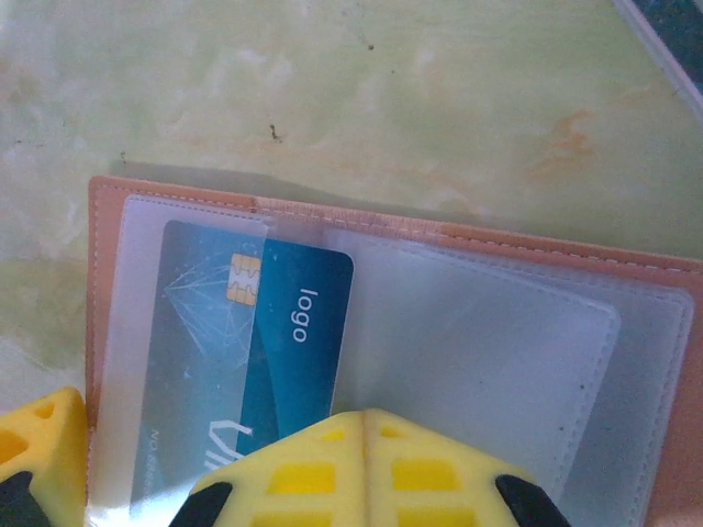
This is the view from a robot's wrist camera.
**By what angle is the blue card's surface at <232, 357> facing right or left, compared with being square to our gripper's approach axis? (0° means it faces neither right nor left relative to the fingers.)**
left by 24°

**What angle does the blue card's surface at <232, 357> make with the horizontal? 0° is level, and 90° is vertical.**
1°

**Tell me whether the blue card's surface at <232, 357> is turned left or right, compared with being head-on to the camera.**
left

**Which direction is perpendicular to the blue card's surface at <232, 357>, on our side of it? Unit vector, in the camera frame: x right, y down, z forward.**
[-0.39, 0.06, -0.92]

